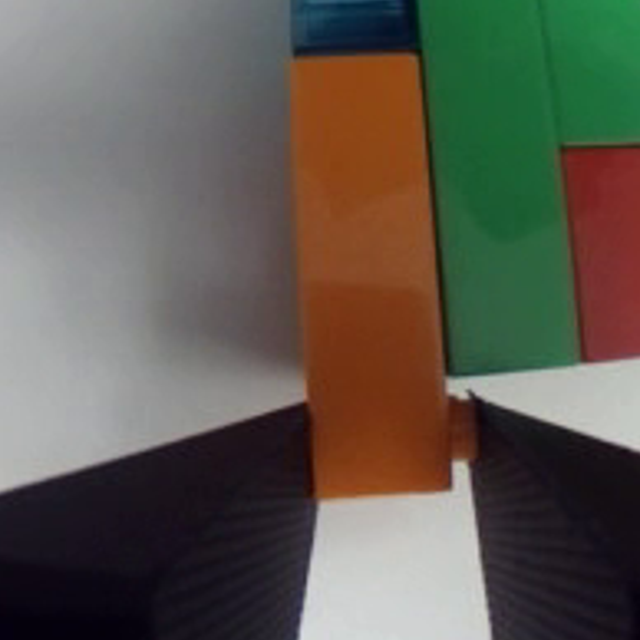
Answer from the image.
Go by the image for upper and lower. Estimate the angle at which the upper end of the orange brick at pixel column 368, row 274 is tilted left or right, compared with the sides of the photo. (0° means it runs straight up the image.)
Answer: Left by 5°.
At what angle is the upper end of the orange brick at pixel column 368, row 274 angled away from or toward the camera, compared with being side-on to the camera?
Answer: Away by 7°.
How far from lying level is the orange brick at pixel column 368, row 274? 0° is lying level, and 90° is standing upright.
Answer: 2°.
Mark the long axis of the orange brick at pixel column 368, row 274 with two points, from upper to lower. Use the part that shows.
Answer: column 350, row 53 and column 389, row 494
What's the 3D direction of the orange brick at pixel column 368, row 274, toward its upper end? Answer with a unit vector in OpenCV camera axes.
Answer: x=-0.08, y=-1.00, z=0.05
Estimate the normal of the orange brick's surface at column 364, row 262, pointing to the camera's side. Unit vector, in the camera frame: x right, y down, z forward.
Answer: x=-0.09, y=-0.05, z=-1.00
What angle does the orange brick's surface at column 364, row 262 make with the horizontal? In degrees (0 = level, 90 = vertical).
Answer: 12°.
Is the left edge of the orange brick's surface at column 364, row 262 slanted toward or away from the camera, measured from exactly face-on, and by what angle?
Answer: Away by 2°.
